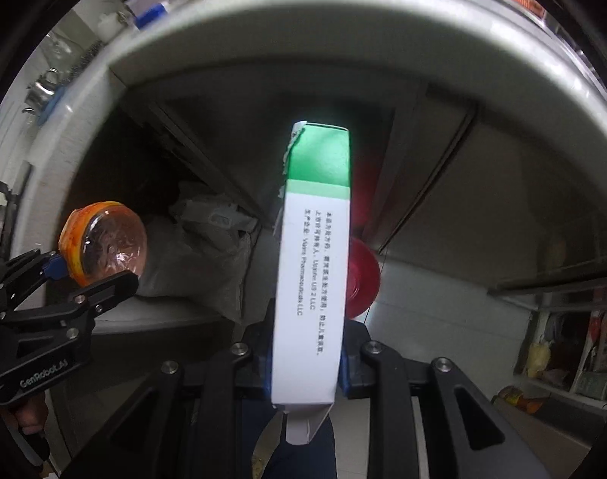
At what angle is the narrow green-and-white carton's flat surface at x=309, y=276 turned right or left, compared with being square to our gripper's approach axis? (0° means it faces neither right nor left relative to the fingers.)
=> 5 degrees right
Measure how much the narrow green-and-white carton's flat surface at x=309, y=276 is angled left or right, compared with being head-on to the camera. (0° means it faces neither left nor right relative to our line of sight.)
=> 6 degrees right
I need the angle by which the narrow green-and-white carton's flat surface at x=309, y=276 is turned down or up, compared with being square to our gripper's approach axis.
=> 23 degrees up
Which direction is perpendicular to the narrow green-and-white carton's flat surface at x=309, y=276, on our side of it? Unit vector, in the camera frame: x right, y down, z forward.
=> [0.08, -0.17, -0.98]
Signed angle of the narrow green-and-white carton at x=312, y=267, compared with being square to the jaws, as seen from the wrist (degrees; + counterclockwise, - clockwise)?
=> -3
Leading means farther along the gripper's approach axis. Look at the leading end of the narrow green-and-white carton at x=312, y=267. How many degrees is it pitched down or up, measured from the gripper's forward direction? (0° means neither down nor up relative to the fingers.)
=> 66 degrees up
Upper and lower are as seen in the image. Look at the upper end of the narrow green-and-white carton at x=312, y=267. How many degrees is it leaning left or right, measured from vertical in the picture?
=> 3 degrees right
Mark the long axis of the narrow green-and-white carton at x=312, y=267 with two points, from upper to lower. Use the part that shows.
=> x=317, y=124 and x=304, y=409
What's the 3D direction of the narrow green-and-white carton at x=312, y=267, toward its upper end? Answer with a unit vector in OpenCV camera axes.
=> [0.05, -0.98, 0.17]
